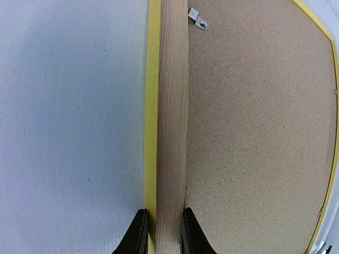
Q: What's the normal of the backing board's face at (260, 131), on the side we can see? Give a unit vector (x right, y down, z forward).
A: [0.32, 0.05, -0.94]
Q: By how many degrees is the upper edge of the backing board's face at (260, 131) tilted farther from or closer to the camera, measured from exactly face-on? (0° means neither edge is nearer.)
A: 6 deg closer
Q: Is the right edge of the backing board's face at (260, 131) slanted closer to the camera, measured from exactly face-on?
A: no
